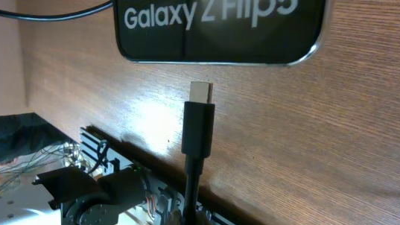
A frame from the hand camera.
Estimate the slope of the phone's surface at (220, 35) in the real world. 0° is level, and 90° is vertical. 5°.
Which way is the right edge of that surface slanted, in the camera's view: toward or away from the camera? Toward.
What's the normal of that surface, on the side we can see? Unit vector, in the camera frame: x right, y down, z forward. [-0.54, 0.18, -0.82]
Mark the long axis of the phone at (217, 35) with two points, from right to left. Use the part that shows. (325, 34) and (116, 37)
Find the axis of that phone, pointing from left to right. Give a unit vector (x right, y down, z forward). [0.84, 0.16, -0.52]
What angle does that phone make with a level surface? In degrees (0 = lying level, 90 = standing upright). 4°.
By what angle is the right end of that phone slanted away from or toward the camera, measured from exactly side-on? 35° toward.
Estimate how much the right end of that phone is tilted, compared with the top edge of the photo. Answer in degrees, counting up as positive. 1
